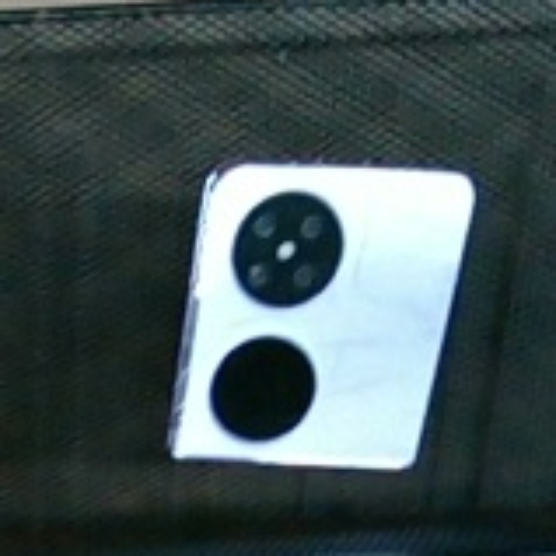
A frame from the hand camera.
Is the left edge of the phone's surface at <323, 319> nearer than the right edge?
Yes.
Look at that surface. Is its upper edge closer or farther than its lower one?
Closer.
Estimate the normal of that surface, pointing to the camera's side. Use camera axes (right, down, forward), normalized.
[0.28, 0.19, -0.94]
